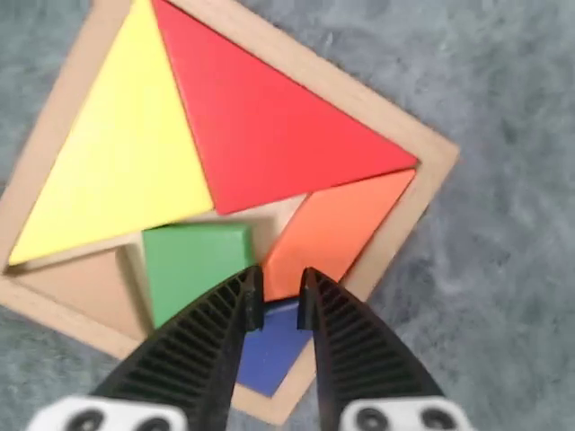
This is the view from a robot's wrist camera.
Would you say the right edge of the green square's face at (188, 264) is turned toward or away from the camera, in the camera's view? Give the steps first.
Normal (right, down, forward): [-0.08, 0.20, -0.98]
Result: Toward.
